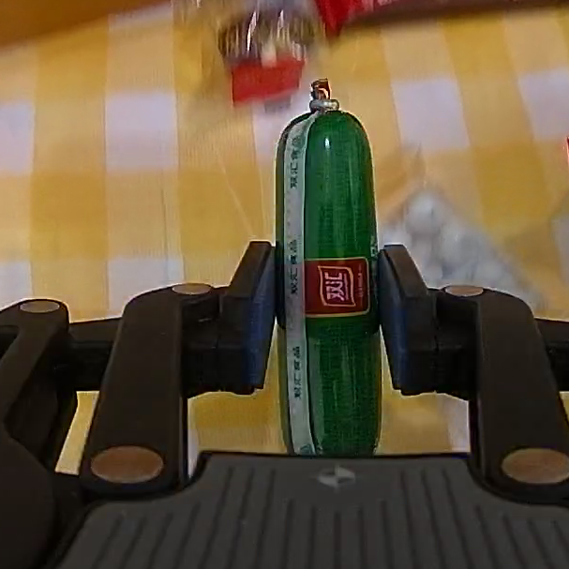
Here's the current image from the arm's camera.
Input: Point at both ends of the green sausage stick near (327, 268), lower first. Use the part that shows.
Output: (330, 455) and (325, 80)
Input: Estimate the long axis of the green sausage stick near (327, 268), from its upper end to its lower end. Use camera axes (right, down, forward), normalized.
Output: (0.00, 1.00, 0.01)
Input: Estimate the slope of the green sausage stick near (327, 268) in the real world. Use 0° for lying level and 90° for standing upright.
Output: 9 deg.
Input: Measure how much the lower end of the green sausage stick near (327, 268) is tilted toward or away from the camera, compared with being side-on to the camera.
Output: 1 deg toward.
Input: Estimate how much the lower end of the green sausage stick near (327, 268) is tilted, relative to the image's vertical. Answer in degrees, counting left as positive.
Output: -1
